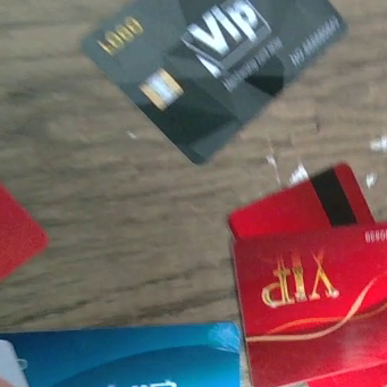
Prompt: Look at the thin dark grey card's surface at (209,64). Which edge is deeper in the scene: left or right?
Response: right

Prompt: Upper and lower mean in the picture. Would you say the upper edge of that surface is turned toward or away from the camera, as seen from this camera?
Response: away

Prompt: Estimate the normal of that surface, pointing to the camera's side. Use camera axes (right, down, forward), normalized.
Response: (0.14, -0.20, -0.97)

